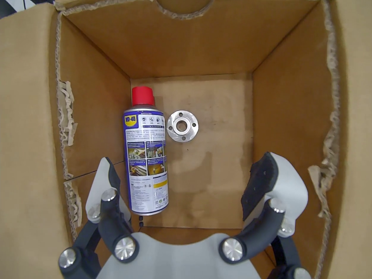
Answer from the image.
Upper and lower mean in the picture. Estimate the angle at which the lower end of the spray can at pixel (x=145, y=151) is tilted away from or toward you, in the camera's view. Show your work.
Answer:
Ends: lower (x=151, y=214); upper (x=139, y=86)
Axis, upper to lower (right, down, forward): x=0.07, y=1.00, z=0.00
Result: 4 degrees away.
